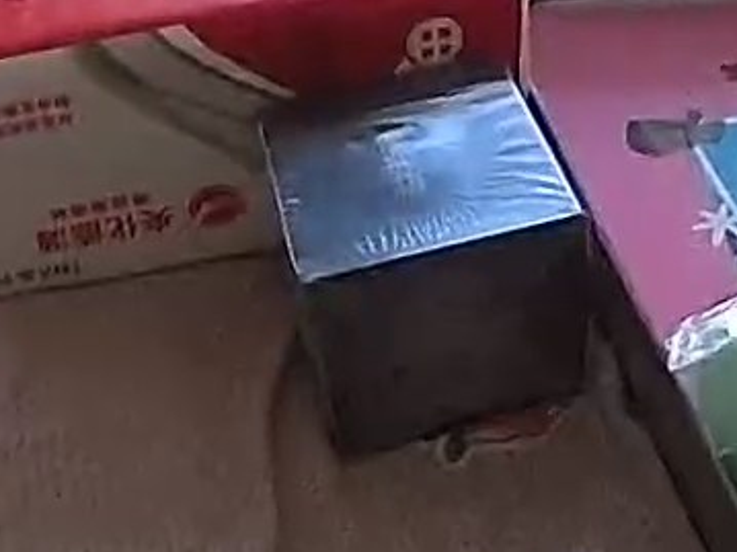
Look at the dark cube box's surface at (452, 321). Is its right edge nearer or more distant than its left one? More distant
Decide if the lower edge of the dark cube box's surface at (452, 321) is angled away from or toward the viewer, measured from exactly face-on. Away from the viewer
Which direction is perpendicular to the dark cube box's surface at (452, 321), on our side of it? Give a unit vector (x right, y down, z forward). [0.25, 0.64, -0.73]
